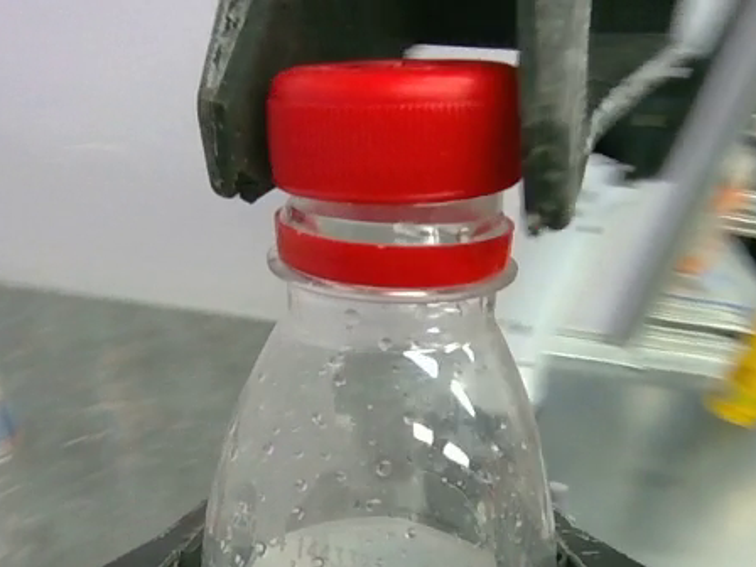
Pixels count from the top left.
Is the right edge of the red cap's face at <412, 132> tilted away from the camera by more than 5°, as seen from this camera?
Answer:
Yes
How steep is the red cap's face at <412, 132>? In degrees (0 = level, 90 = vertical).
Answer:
61°
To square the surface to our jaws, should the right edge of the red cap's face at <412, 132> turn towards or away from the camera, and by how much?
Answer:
Turn it 15° towards the camera
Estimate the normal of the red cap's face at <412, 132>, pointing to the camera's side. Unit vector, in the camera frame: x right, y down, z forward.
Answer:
[0.25, 0.09, -0.96]
